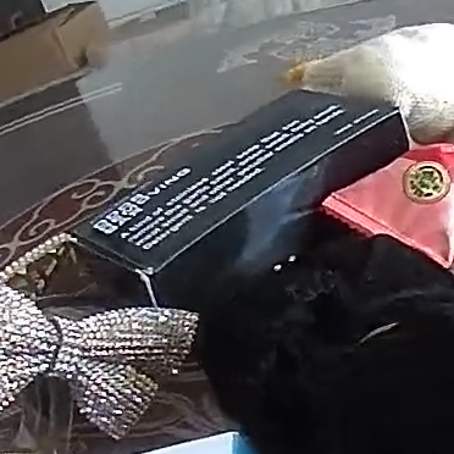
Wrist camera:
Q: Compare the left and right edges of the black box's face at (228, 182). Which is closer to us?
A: right
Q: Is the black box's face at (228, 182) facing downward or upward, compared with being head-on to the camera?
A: up
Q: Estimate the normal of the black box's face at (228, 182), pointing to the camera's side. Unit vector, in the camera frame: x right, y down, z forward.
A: [-0.34, -0.80, -0.50]
